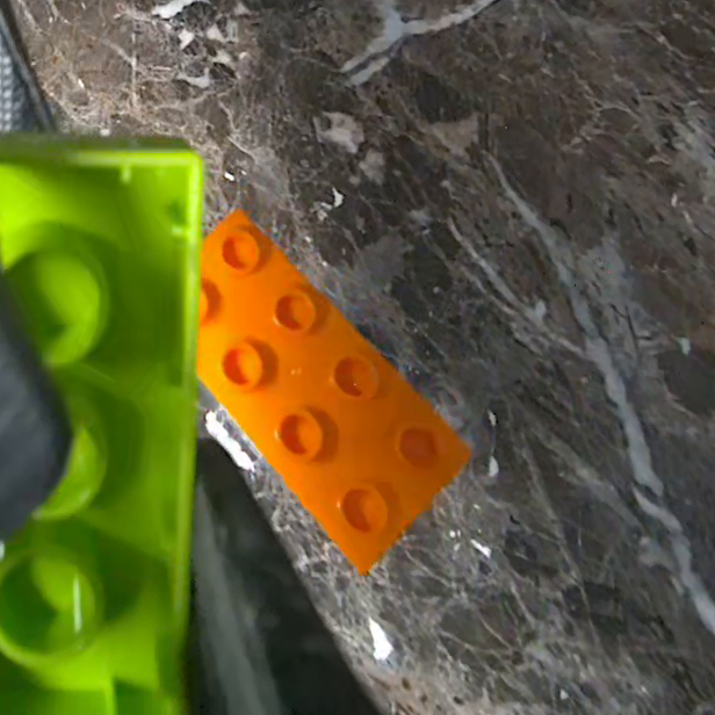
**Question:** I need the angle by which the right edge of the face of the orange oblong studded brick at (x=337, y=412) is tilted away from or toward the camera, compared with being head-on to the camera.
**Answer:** 8° away.

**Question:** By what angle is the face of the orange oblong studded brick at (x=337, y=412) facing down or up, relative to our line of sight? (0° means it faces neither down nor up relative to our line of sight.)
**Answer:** 4° up.

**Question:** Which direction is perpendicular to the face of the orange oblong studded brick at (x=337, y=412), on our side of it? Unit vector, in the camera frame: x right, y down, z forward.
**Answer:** x=0.16, y=-0.13, z=-0.98

